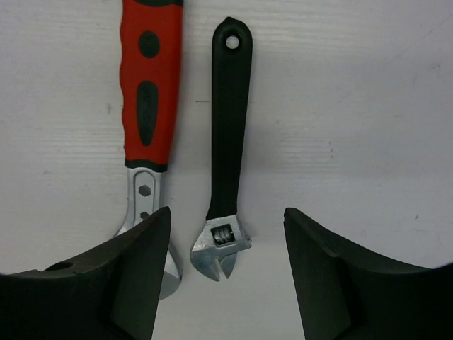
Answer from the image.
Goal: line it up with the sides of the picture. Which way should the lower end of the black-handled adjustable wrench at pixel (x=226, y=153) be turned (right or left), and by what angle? Turn it 3° right.
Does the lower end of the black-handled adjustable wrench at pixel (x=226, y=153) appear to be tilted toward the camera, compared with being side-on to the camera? No.
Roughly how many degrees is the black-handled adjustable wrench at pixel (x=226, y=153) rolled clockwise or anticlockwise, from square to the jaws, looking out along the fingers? 4° clockwise.
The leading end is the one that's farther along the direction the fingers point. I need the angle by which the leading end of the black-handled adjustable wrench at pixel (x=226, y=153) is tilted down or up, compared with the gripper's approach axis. 63° up.
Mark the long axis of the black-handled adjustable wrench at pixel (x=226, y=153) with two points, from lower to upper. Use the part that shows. (x=219, y=281) and (x=235, y=17)
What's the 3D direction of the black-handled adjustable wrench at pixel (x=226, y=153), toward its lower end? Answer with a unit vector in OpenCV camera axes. [-0.06, 0.94, 0.35]
